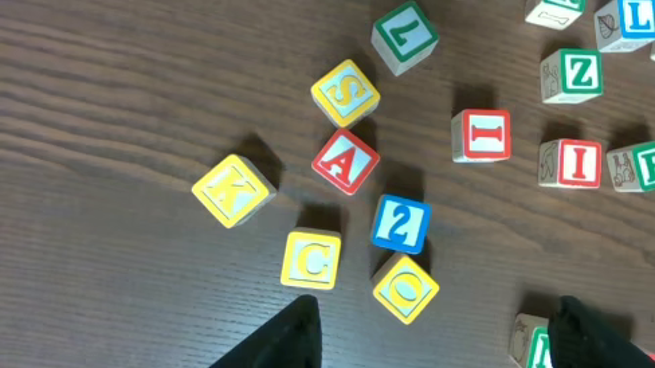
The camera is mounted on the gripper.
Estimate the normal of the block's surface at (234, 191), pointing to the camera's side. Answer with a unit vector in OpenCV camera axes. [-0.02, -0.02, -1.00]
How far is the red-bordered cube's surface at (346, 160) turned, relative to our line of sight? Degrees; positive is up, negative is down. 3
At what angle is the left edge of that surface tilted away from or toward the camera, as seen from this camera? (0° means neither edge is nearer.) 0°.
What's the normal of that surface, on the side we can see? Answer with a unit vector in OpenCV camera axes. [-0.05, 0.00, -1.00]
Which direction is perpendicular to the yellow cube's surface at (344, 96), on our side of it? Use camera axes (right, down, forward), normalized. [-0.03, -0.02, -1.00]
